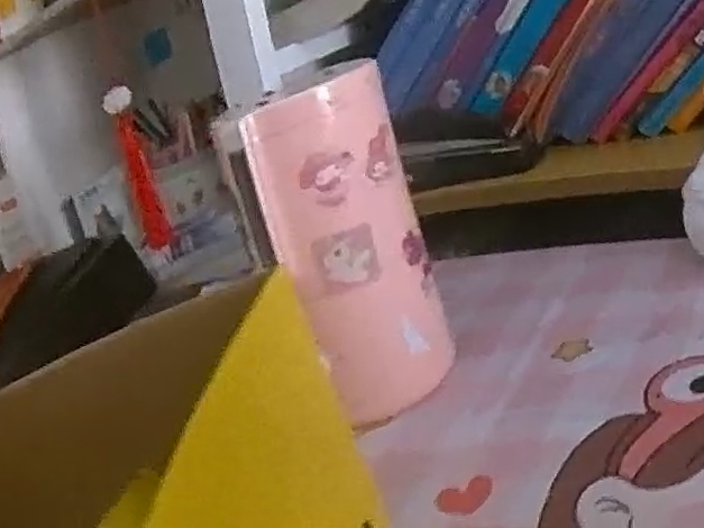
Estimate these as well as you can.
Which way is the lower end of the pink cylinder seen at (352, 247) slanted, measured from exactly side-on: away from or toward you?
Away
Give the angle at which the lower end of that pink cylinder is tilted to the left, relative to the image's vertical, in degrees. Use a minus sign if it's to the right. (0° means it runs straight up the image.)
-19
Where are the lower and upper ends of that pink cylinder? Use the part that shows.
(414, 407) and (301, 85)
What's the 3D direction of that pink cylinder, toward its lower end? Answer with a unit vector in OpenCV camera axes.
[0.37, 0.89, 0.28]
